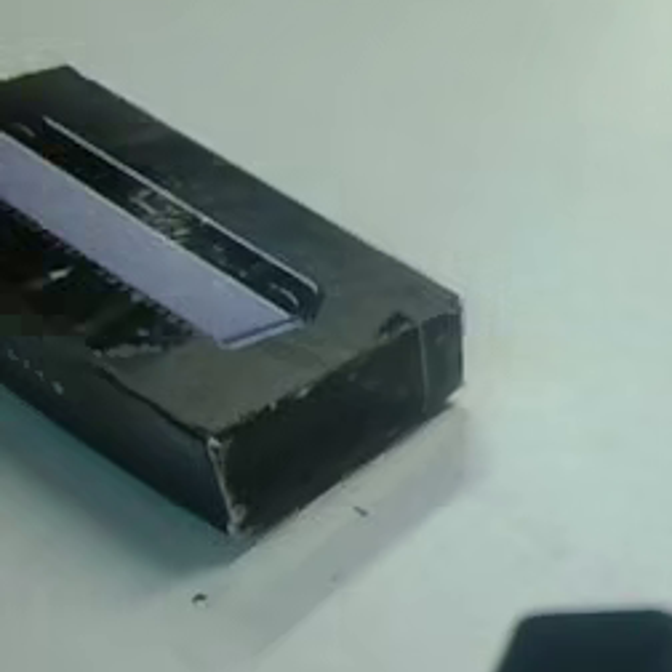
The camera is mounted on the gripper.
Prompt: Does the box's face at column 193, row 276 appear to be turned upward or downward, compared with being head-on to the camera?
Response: up

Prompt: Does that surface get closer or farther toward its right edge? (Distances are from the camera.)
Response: closer

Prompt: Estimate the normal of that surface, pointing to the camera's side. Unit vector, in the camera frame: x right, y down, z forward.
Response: [-0.15, -0.71, -0.69]

